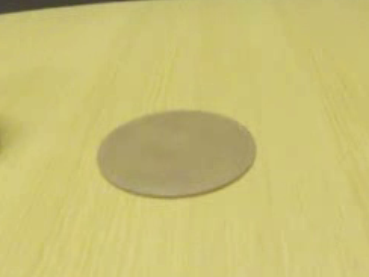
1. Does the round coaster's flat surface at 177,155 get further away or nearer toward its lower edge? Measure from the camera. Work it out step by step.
Normal (right, down, forward): (-0.07, -0.84, -0.54)
Result: nearer
